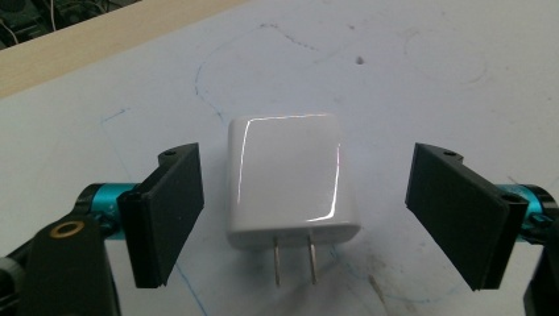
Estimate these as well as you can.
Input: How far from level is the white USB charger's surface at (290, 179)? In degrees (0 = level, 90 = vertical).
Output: 0 degrees
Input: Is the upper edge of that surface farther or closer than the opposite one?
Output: farther
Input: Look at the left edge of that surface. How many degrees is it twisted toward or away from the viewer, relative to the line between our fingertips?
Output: 0 degrees
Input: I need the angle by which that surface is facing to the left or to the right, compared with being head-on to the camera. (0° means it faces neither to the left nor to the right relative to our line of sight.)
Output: 3 degrees to the right
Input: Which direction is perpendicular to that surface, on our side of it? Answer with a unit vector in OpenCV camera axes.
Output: x=0.01, y=-0.51, z=-0.86
